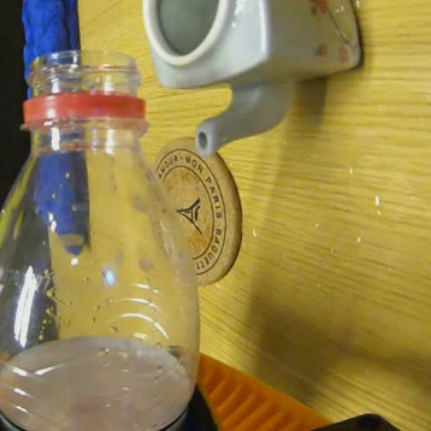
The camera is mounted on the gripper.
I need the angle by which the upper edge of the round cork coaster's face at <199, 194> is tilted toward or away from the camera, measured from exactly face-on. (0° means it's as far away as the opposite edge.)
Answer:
6° toward the camera
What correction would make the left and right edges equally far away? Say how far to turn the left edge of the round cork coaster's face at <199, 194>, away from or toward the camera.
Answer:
turn it 53° toward the camera
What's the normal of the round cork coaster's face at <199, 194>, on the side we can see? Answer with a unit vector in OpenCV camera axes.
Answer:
(-0.78, 0.09, -0.62)
